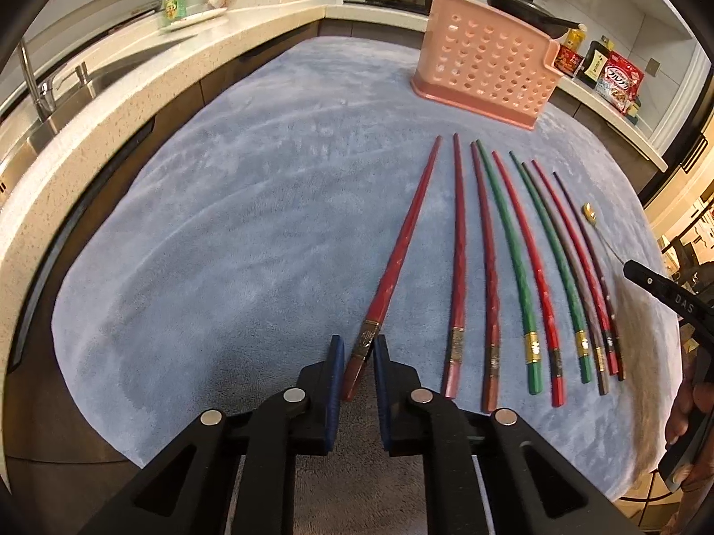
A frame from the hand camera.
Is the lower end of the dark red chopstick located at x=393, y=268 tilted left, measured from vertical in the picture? yes
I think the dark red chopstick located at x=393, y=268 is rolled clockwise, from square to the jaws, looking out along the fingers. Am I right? yes
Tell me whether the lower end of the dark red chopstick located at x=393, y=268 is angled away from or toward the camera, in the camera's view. toward the camera
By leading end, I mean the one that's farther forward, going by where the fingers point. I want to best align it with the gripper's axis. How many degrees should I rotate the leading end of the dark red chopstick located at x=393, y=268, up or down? turn it 45 deg down
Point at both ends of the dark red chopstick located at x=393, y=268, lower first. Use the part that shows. x=341, y=398 and x=439, y=135
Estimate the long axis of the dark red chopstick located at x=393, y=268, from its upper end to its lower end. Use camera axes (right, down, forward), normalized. (-0.36, 0.80, -0.48)
